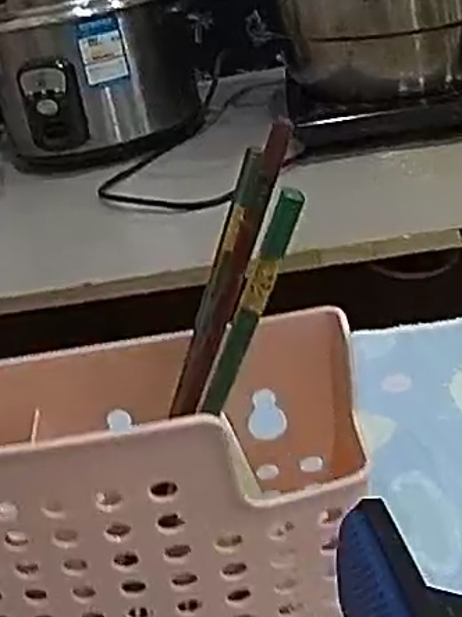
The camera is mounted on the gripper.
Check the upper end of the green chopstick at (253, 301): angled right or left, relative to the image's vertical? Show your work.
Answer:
Ends: upper (295, 189); lower (209, 413)
Result: right
